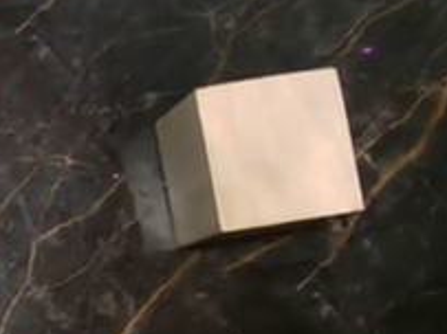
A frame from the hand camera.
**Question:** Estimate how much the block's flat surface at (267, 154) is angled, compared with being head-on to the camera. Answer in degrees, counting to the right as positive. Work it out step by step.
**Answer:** Normal (right, down, forward): x=0.34, y=-0.17, z=-0.93
Result: 22

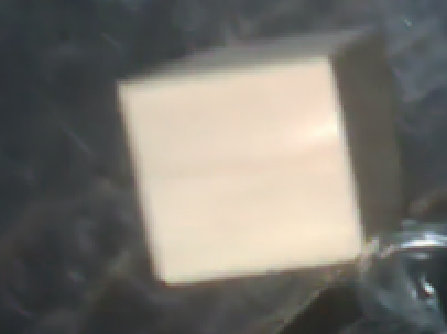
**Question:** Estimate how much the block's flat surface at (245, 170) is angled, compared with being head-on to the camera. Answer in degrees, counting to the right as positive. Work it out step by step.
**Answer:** Normal (right, down, forward): x=-0.36, y=0.28, z=-0.89
Result: -21

